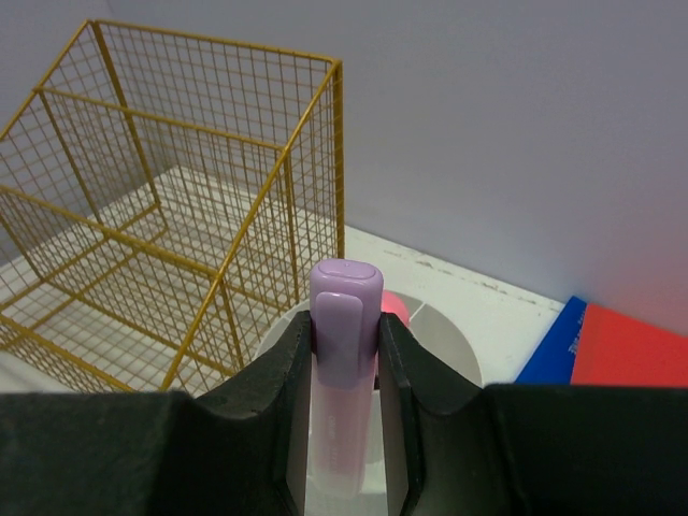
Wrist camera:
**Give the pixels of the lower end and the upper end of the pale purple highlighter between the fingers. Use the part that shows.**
x=334, y=496 and x=350, y=259

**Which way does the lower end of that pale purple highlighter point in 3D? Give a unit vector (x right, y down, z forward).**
[-0.05, 0.86, 0.51]

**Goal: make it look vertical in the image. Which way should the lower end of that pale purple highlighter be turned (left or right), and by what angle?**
turn it right by 4 degrees

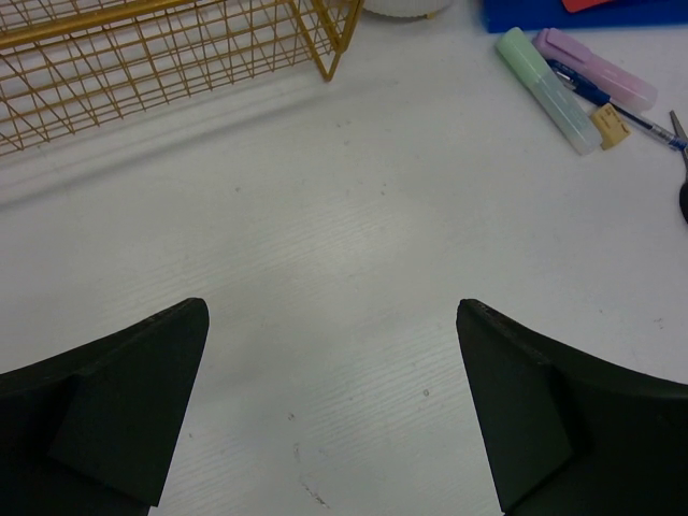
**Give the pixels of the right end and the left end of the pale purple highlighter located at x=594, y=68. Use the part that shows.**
x=652, y=106 and x=539, y=32

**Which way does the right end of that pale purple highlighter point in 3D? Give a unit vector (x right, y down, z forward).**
[0.89, 0.42, 0.18]

